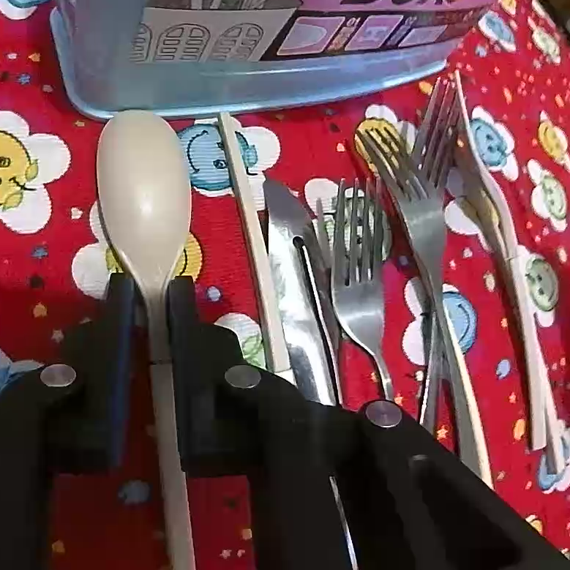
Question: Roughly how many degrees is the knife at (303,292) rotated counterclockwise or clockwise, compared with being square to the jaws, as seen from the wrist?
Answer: Counterclockwise by 6 degrees

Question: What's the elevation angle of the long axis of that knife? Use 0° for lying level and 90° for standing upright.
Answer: 2 degrees

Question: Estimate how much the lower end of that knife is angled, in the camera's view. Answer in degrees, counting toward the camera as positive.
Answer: 11

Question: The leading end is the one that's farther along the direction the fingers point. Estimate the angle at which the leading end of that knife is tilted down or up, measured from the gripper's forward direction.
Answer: Up by 47 degrees

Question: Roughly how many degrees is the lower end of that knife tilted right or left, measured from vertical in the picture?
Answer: Right by 10 degrees

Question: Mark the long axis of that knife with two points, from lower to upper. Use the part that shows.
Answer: (320,408) and (280,175)

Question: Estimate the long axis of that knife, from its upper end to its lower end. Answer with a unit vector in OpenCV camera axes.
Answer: [0.18, 0.97, -0.19]

